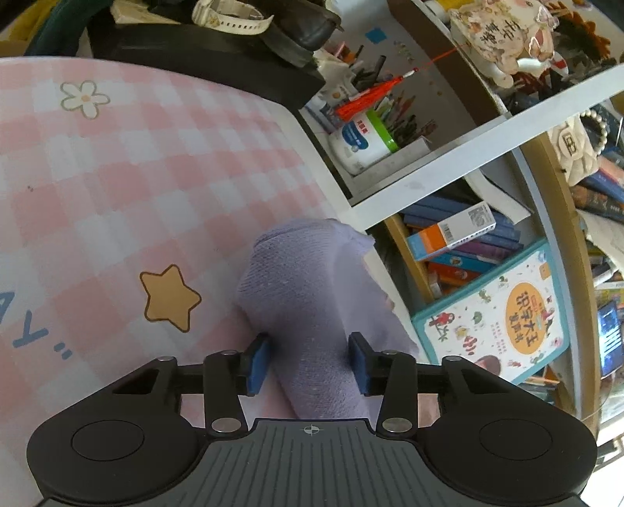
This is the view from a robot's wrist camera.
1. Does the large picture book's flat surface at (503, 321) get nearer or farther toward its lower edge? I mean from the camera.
Farther.
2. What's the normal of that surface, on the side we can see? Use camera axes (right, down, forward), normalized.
[-0.12, 0.12, -0.98]
